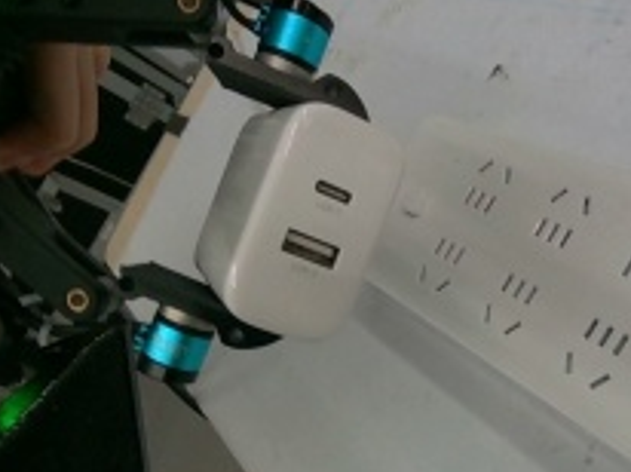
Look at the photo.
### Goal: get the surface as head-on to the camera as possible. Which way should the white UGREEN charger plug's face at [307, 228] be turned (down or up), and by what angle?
turn it 7° up

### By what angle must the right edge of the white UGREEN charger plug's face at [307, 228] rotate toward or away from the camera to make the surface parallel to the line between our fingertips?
turn it 19° toward the camera

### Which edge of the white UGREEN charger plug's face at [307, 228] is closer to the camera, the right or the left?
left

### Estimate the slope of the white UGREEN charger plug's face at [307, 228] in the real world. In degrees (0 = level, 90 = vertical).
70°

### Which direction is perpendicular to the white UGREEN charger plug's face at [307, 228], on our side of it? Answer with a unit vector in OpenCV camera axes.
x=0.25, y=0.12, z=-0.96

